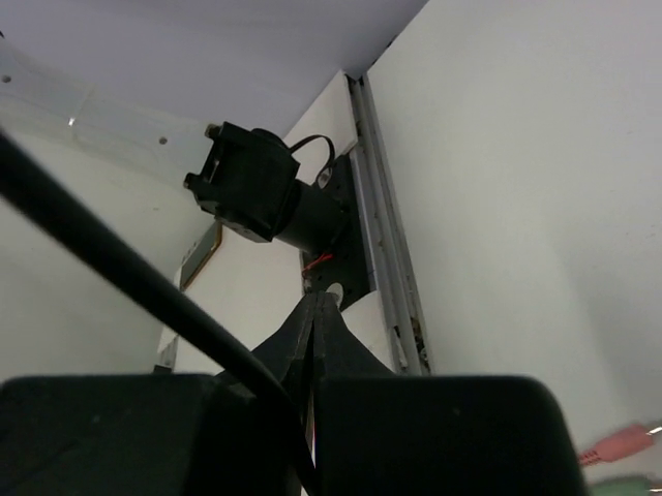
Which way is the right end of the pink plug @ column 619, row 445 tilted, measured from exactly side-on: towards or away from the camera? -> Towards
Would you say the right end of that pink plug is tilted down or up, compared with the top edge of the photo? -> Up
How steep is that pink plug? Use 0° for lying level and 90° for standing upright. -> 1 degree
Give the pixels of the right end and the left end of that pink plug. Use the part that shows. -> column 660, row 426 and column 580, row 463
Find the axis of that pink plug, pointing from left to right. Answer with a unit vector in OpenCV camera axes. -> x=0.61, y=-0.66, z=-0.45
